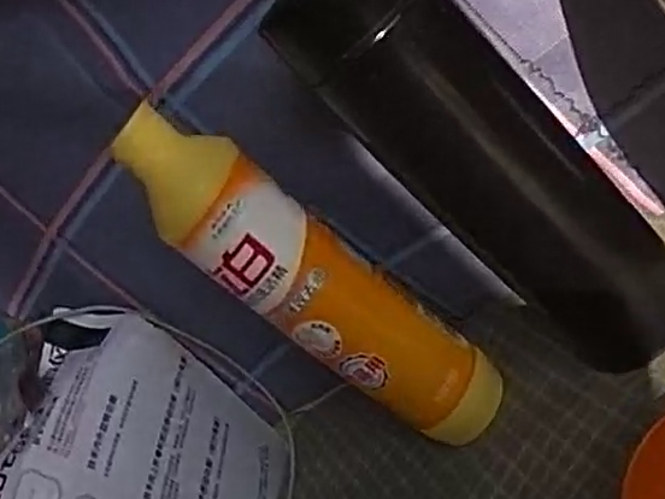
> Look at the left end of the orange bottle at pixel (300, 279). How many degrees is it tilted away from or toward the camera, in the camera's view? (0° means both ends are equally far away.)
16 degrees toward
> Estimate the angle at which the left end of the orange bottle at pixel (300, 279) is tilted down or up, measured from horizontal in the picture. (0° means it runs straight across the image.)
39 degrees up
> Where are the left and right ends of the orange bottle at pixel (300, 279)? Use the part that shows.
(125, 125) and (488, 424)
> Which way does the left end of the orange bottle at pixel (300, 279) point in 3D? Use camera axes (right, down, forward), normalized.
(-0.75, -0.60, -0.27)
